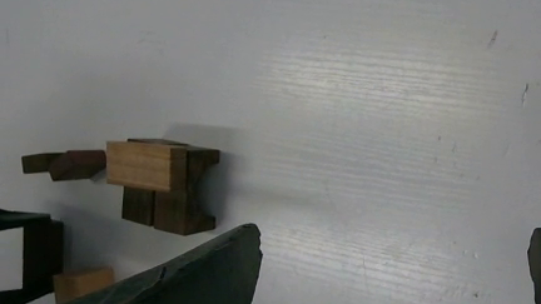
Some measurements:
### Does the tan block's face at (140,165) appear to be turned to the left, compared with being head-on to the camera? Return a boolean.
True

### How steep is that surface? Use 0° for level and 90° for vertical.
1°

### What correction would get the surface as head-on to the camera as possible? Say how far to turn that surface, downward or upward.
Turn it upward by 4°

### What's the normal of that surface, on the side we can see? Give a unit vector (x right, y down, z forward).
x=-0.59, y=0.02, z=-0.81

